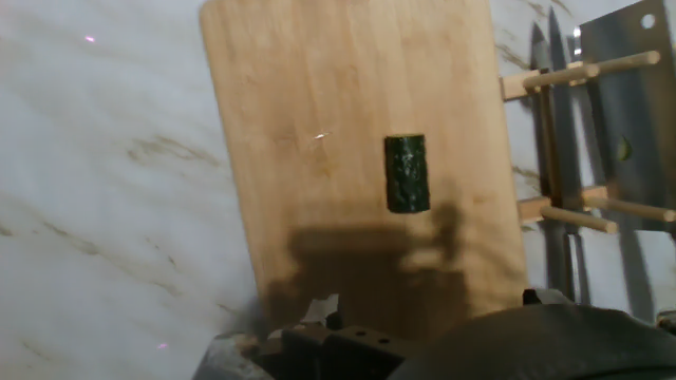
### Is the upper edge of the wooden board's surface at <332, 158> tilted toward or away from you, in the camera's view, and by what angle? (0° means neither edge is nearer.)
2 degrees toward.

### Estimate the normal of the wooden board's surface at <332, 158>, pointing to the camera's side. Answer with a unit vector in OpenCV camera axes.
x=0.08, y=0.10, z=-0.99

